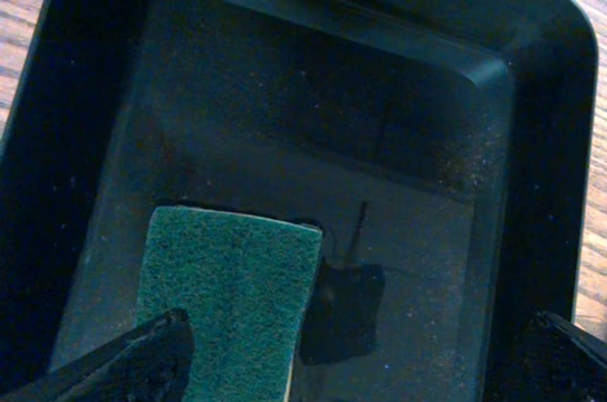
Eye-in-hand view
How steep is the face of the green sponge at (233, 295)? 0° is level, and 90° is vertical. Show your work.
Normal (right, down, forward): x=0.07, y=-0.06, z=-1.00
Up: x=0.11, y=-0.10, z=-0.99
Result: 3°
